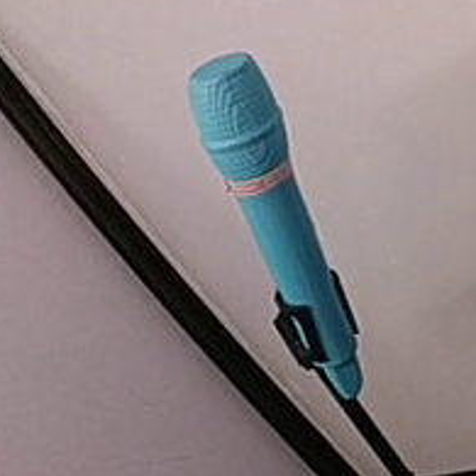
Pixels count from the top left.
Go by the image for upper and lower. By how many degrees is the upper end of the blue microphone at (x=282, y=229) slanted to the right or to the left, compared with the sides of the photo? 22° left
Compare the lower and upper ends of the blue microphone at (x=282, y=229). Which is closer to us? upper
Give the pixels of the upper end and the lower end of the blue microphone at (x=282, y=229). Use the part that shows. (x=217, y=58) and (x=352, y=399)
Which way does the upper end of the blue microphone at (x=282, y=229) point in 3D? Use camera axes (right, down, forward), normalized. x=-0.36, y=-0.80, z=-0.47
